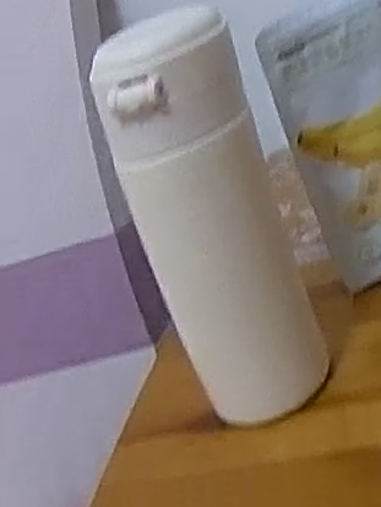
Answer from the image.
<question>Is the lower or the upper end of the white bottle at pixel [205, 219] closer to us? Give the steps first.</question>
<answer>Ends: upper [149, 18]; lower [281, 415]
Axis, lower to upper (right, down, forward): [-0.35, -0.84, -0.40]
Result: the upper end</answer>
